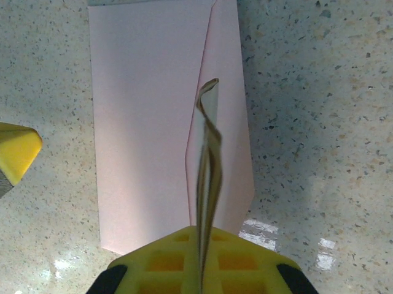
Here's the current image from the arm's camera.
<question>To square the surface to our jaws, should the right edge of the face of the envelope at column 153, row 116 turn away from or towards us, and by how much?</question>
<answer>Turn it 23° away from us.</answer>
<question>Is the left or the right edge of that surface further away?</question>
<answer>The left edge.</answer>
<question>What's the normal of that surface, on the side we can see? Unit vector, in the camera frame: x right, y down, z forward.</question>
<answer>x=-0.40, y=0.19, z=-0.90</answer>
